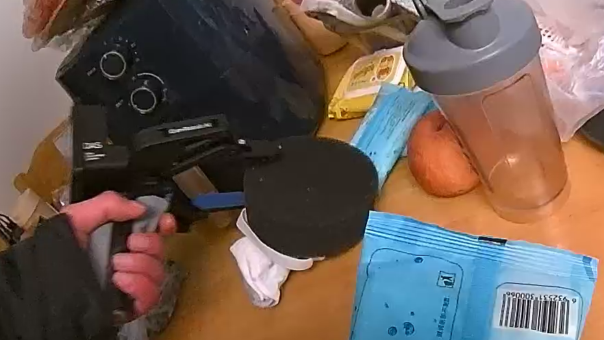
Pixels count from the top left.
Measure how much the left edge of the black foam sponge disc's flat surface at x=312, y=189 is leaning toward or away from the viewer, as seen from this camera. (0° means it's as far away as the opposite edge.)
1 degree toward

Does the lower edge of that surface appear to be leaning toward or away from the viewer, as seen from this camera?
toward

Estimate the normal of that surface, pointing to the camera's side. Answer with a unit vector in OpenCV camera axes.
x=0.00, y=-0.72, z=-0.70

